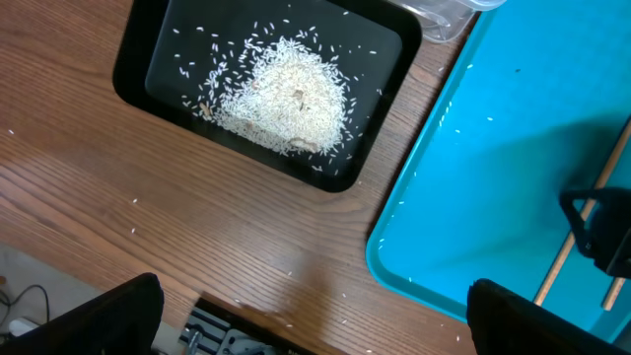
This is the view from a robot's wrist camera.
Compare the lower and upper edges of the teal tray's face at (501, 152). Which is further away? Lower.
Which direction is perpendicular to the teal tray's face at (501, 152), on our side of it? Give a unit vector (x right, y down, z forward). (-0.08, 0.20, -0.98)
